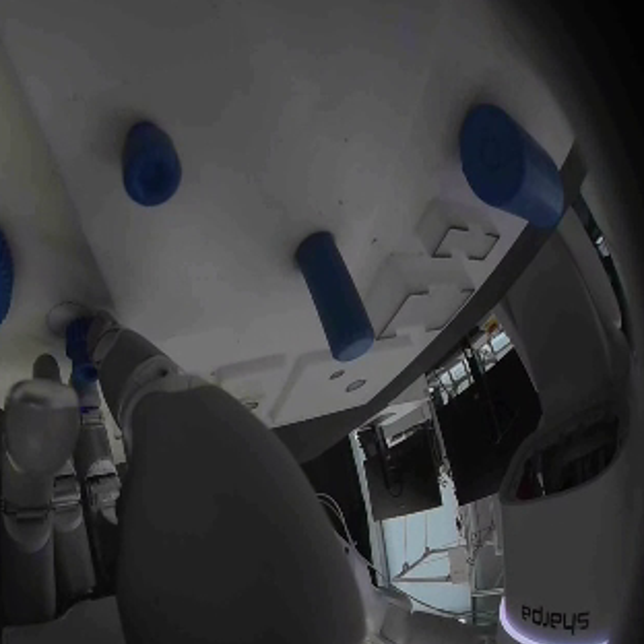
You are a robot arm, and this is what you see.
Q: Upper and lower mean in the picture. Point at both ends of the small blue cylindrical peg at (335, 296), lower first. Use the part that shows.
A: (357, 358) and (309, 236)
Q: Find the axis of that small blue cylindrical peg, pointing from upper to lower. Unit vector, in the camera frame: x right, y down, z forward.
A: (0.35, 0.85, -0.40)
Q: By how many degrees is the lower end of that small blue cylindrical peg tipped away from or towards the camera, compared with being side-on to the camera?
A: 27 deg towards.
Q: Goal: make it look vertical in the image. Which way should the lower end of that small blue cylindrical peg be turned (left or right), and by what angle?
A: Turn it 21 deg left.
